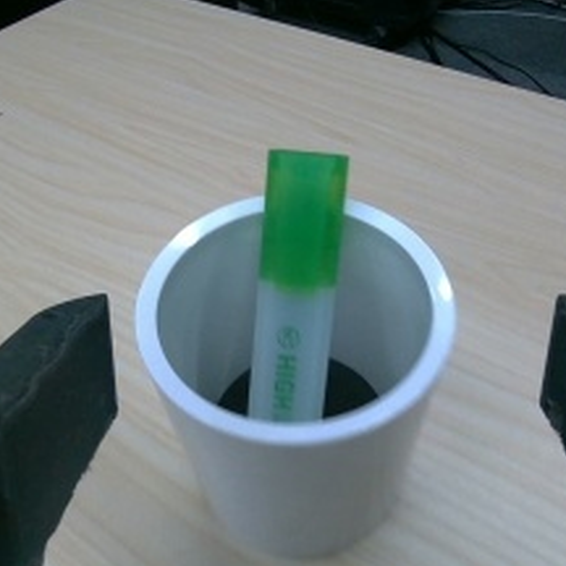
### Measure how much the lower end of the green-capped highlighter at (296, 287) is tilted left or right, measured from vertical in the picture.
5° left

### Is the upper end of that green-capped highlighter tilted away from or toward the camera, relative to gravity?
away from the camera

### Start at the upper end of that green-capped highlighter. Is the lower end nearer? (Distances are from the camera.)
no

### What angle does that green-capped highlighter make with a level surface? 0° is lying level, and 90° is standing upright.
59°

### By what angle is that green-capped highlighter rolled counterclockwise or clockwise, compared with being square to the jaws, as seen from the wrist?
4° clockwise

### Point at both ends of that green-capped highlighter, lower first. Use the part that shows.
(283, 422) and (309, 152)

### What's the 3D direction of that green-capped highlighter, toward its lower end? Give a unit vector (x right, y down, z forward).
x=-0.08, y=0.95, z=0.31

